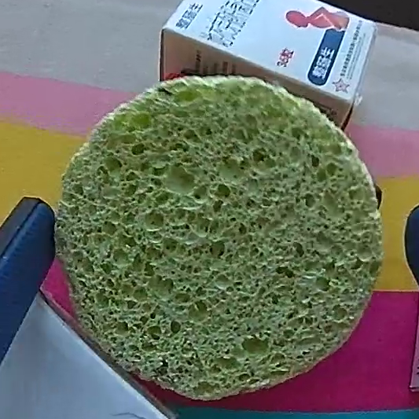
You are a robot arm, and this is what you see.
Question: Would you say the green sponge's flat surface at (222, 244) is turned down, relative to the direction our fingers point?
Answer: No

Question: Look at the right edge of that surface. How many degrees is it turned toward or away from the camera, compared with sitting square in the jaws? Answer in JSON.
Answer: {"direction": "away", "degrees": 2}

